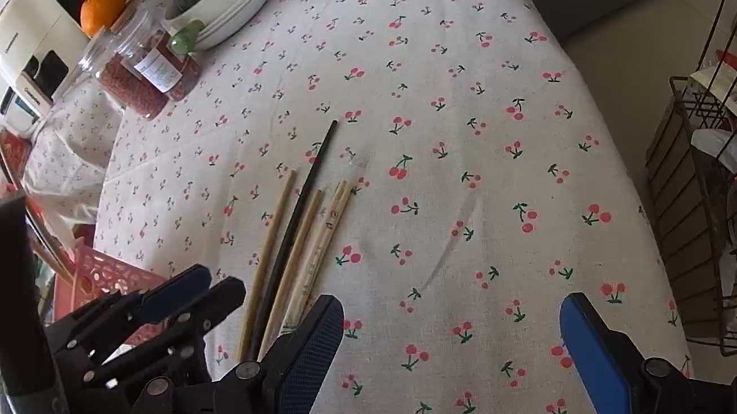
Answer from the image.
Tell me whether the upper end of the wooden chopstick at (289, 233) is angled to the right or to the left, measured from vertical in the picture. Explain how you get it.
Ends: upper (336, 120); lower (254, 349)
Result: right
